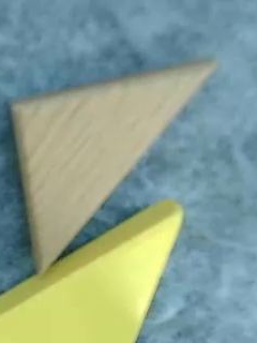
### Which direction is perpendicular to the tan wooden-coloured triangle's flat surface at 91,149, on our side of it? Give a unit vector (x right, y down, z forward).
(0.31, 0.27, -0.91)

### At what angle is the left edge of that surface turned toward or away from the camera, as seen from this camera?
15° toward

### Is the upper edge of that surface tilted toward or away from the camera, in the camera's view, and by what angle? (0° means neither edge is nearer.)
13° toward

